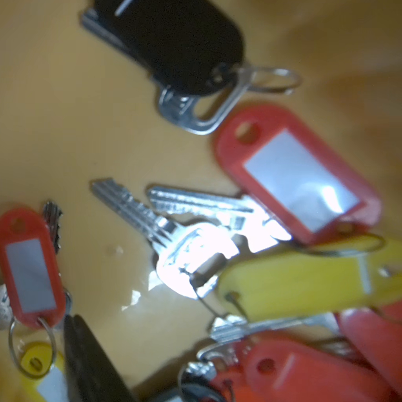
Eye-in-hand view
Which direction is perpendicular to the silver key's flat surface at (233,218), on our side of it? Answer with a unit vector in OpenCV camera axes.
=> (0.34, 0.26, -0.90)
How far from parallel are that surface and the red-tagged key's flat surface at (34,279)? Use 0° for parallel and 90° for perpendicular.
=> 4 degrees
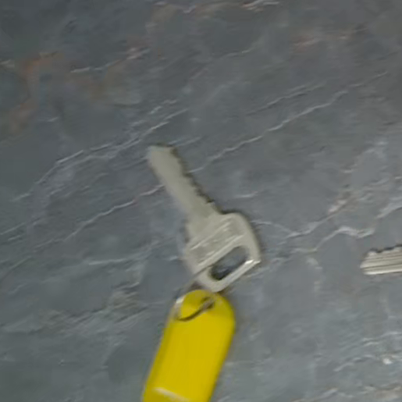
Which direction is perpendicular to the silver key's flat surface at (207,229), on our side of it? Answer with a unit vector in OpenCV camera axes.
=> (-0.61, 0.19, -0.77)
